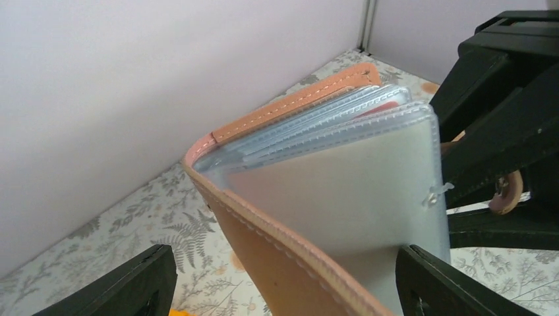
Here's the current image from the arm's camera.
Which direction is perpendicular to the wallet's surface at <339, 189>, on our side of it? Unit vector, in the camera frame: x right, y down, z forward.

(-0.02, 0.39, -0.92)

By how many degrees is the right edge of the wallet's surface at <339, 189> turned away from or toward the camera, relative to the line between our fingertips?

0 degrees

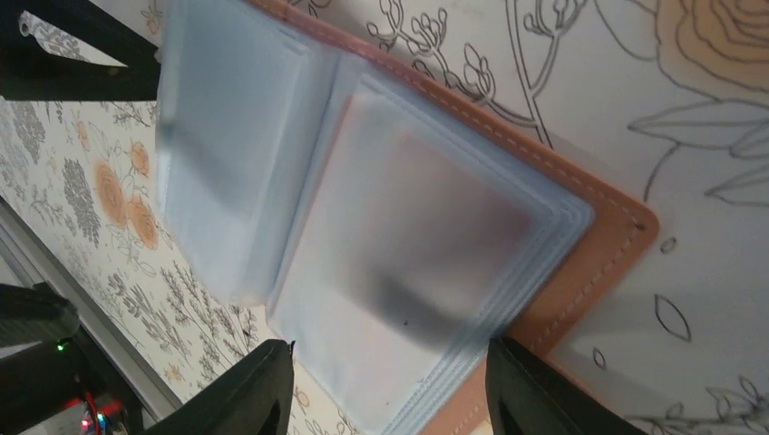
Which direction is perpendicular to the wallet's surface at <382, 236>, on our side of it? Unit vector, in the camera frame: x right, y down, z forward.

(-0.51, 0.25, -0.82)

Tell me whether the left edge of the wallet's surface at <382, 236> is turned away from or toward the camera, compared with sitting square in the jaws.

away from the camera

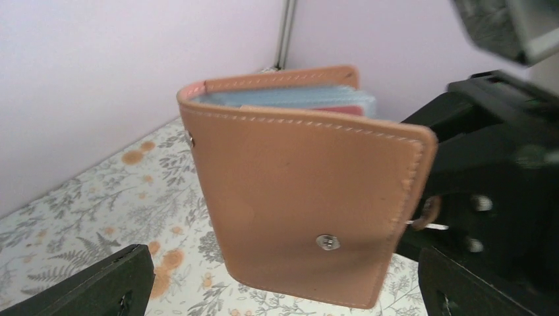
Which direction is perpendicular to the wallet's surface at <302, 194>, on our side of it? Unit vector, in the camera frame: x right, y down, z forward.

(-0.33, 0.54, -0.78)

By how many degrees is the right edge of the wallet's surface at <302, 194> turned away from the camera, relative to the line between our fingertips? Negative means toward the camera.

-18

